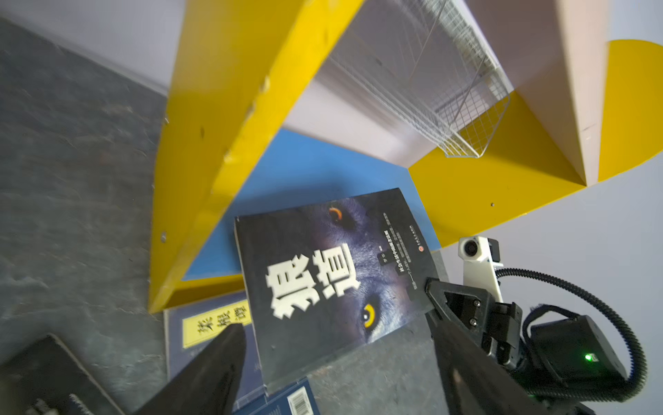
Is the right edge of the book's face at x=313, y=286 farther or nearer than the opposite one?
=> farther
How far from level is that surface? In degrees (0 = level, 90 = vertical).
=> 13 deg
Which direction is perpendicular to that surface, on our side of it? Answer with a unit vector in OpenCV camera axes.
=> x=0.42, y=-0.43, z=-0.80
